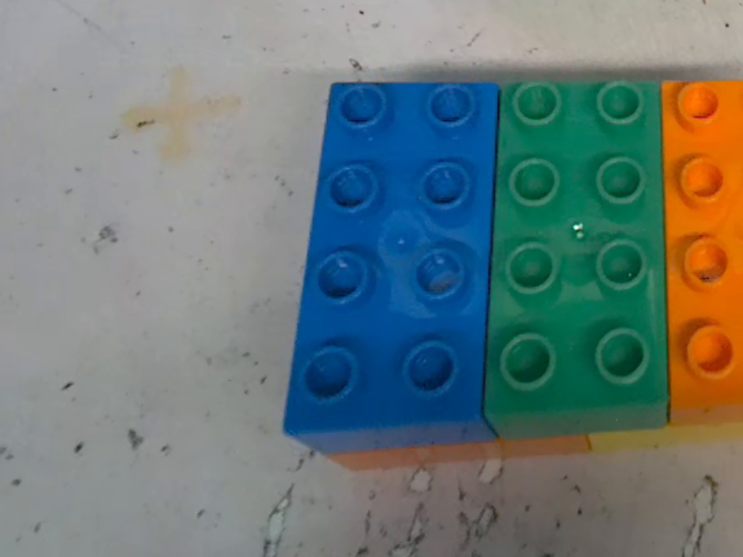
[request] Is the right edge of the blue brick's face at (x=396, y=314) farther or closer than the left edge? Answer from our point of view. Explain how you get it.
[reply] Normal (right, down, forward): x=-0.29, y=-0.32, z=-0.90
Result: Closer
